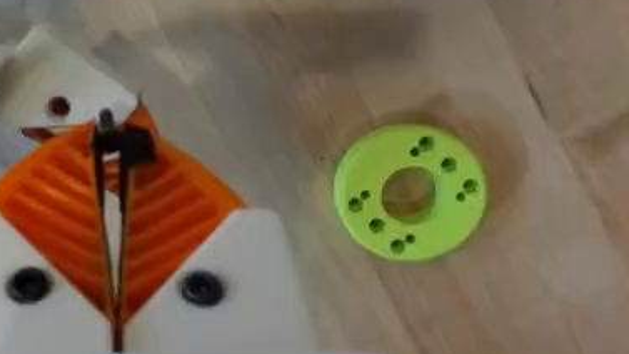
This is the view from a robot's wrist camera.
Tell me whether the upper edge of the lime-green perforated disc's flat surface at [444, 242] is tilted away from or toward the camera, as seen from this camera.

toward

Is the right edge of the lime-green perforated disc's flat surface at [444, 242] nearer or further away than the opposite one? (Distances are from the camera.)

further away

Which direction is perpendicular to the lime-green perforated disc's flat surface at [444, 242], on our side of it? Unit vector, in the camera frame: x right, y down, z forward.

[0.18, 0.15, -0.97]

